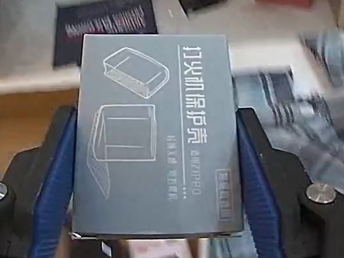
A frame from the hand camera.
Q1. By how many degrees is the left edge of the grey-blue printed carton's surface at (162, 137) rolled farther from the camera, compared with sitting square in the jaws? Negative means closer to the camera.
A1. 2

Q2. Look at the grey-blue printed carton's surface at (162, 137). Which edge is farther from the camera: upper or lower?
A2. upper

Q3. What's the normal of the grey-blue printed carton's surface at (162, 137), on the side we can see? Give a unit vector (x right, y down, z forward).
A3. (0.01, -0.29, -0.96)

